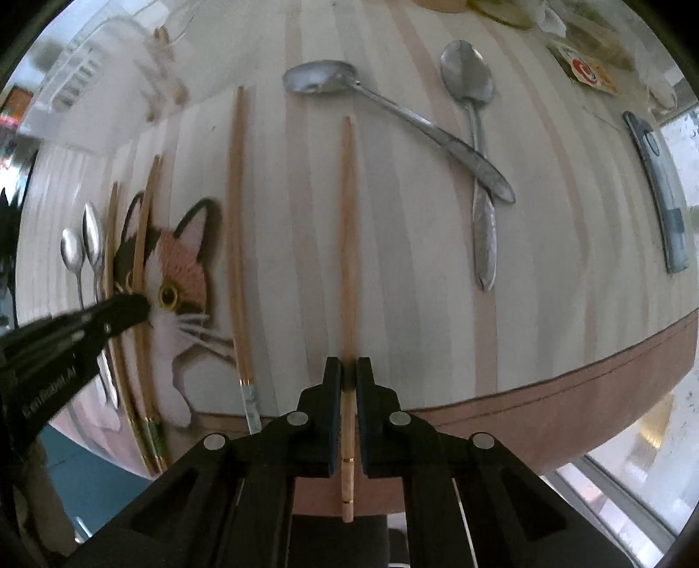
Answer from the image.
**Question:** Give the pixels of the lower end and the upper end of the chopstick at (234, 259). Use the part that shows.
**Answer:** (257, 432) and (245, 85)

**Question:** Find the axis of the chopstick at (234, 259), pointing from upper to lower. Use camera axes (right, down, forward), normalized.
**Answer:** (0.10, 0.99, -0.07)

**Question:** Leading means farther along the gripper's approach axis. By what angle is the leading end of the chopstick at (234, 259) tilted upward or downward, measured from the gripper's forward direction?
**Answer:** 73° upward.

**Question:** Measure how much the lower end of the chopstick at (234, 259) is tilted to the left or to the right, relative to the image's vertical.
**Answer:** 2° to the right.

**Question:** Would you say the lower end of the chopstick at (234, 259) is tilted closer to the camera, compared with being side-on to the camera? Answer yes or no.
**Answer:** Yes.

